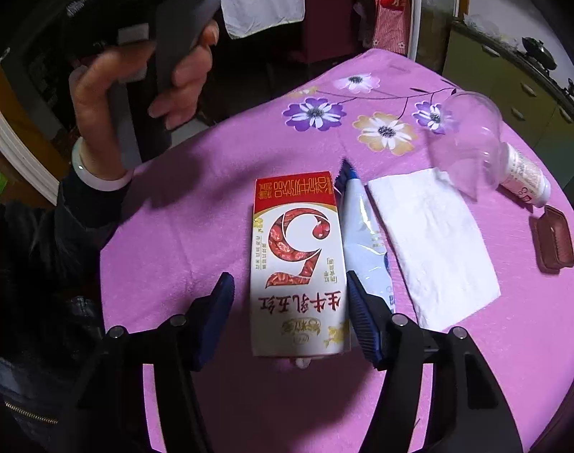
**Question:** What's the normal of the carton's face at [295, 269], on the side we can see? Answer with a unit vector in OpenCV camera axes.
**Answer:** x=-0.16, y=-0.43, z=-0.89

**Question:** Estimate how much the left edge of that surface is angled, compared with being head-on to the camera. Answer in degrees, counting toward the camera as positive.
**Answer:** -7

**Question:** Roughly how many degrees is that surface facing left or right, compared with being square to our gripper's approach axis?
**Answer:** left by 13 deg

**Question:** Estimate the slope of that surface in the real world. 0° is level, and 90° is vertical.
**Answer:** 2 deg

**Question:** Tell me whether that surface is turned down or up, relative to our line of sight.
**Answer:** up

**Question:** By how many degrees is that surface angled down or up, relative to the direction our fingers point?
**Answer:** up by 42 deg

